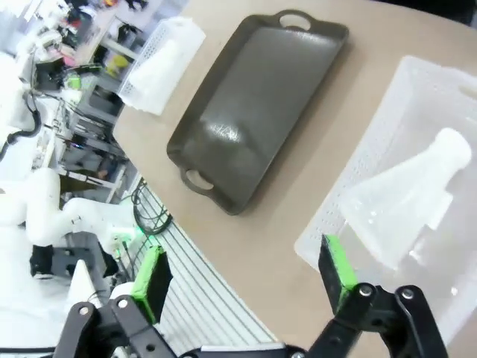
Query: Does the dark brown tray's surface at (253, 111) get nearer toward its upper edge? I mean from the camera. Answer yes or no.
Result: No
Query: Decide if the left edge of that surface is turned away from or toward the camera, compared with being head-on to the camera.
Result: Away
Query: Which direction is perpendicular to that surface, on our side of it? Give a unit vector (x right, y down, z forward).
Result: x=-0.61, y=-0.23, z=-0.76
